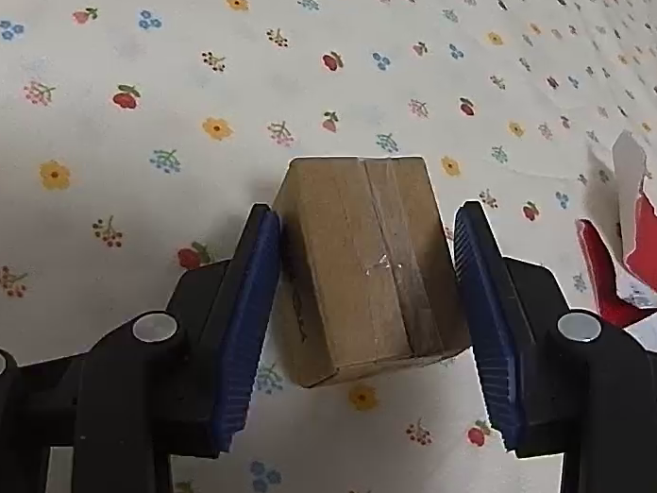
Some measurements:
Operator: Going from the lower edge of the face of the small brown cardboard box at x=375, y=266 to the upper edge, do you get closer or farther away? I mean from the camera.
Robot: farther away
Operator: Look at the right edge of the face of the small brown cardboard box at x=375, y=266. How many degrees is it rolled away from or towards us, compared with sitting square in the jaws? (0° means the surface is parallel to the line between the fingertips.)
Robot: away from us by 17 deg
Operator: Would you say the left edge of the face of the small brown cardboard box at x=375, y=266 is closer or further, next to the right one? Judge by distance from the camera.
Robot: closer
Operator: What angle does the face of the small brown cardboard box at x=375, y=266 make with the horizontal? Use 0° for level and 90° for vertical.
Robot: 13 deg
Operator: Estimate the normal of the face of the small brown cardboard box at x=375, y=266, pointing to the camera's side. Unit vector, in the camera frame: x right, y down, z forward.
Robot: (0.26, -0.38, -0.89)
